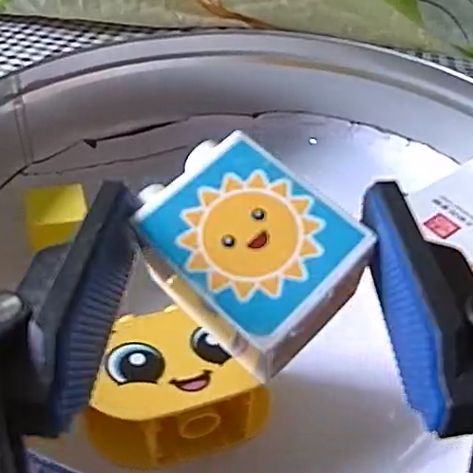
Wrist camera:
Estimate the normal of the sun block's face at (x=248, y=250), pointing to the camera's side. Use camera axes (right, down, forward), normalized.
[-0.02, -0.38, -0.93]

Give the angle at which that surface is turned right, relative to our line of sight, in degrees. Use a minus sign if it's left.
0

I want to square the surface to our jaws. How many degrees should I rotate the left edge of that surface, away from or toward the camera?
Turn it 1° toward the camera.

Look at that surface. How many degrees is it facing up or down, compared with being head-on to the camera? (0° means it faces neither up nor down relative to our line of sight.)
21° up.

